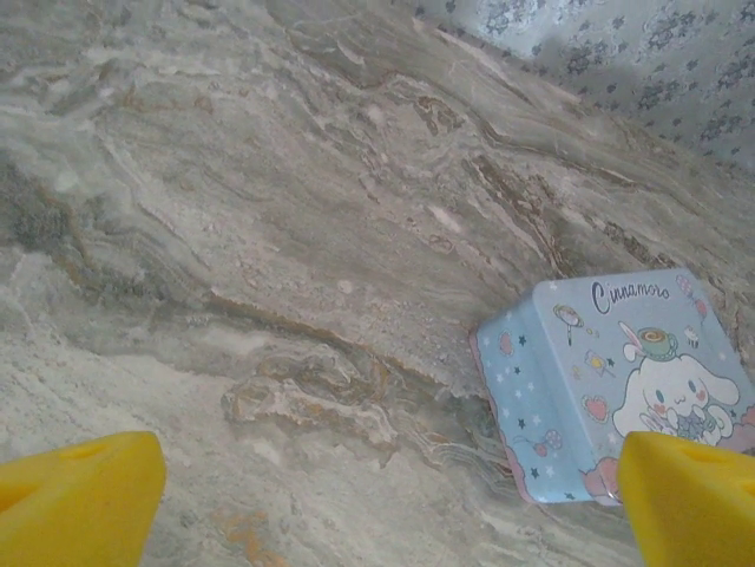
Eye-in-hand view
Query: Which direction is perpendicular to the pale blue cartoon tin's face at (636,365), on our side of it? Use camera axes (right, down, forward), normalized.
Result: x=0.38, y=-0.42, z=-0.83
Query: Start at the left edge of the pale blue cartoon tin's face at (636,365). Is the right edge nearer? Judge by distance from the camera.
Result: No.
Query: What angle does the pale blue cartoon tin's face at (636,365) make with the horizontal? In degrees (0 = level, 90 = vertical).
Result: 1°.
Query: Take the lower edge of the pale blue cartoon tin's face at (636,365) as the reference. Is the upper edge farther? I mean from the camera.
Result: Yes.
